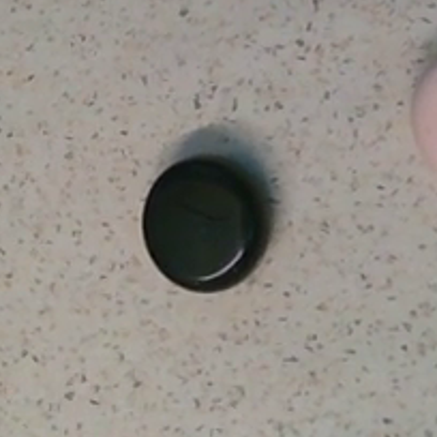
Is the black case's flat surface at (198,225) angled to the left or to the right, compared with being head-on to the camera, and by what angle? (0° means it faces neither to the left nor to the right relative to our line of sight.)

Left by 28 deg.

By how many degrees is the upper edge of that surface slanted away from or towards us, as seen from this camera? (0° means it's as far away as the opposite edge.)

Towards by 4 deg.

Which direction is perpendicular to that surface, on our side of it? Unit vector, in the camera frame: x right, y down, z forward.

[-0.45, 0.06, -0.89]

